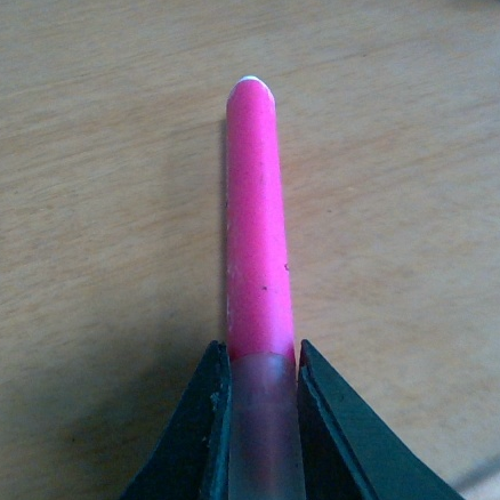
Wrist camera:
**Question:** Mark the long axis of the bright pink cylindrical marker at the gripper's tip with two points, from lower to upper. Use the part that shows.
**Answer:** x=259, y=360 and x=252, y=76

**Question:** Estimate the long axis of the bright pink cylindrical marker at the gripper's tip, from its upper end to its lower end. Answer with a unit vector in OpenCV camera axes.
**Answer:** (0.02, 0.82, -0.57)

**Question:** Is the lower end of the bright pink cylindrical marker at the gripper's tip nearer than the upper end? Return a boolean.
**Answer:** true

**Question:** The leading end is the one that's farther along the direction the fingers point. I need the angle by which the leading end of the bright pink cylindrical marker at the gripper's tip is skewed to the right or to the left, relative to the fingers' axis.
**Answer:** 1° to the right

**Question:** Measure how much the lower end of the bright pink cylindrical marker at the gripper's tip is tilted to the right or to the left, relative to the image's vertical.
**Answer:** 2° to the right

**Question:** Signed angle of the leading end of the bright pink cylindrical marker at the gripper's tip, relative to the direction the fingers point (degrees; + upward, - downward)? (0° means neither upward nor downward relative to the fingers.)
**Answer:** 28

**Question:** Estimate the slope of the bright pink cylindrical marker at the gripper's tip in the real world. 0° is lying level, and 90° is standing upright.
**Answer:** 2°

